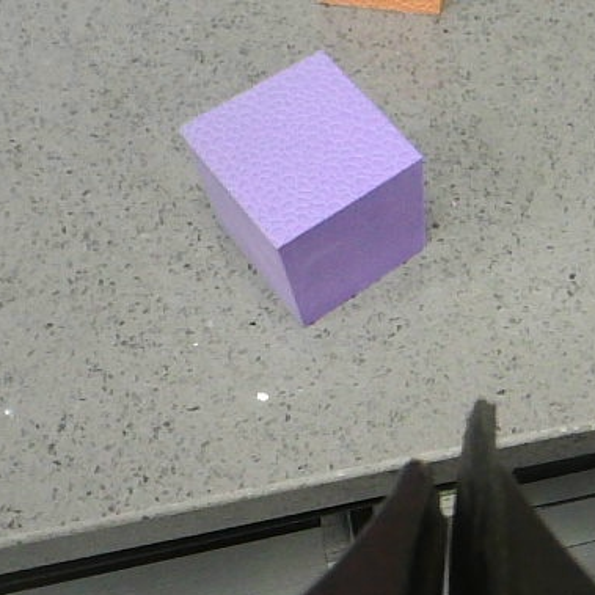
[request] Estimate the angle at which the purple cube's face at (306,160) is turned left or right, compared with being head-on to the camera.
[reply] Left by 9°.
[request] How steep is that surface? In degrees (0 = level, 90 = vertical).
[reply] 0°.
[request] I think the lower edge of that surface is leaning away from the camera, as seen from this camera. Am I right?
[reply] No.
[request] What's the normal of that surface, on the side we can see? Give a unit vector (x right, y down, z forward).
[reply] x=-0.15, y=-0.46, z=-0.87
